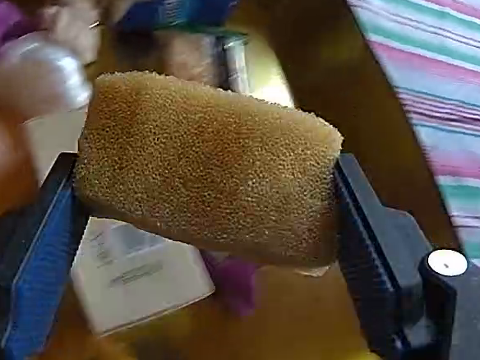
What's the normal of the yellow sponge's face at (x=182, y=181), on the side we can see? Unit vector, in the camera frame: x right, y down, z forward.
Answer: [0.12, -0.23, -0.97]
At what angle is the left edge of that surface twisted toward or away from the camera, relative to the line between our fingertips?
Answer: 2 deg toward the camera
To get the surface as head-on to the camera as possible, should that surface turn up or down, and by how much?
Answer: turn it 13 deg down
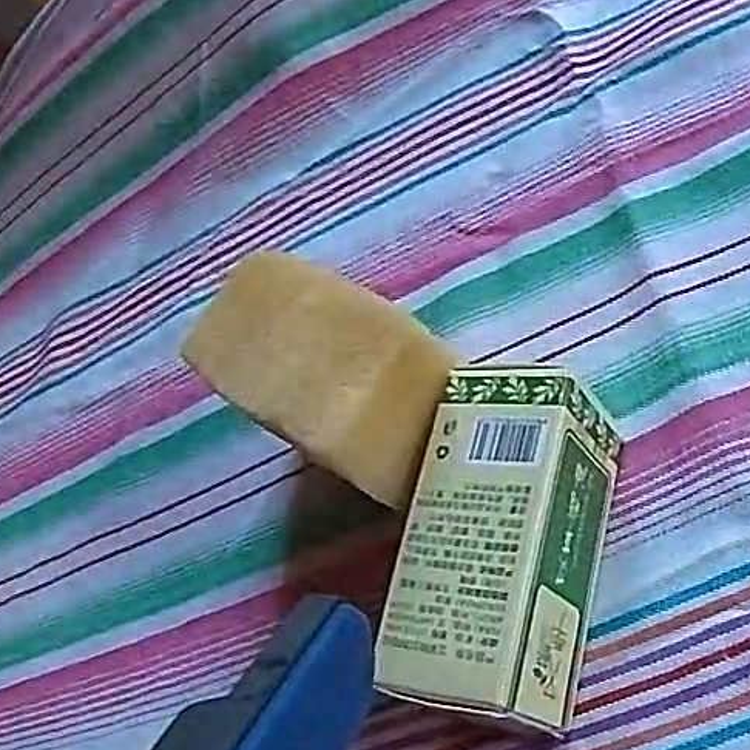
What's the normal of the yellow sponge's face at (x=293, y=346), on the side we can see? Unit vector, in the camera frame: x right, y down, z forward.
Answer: [-0.51, -0.47, -0.72]
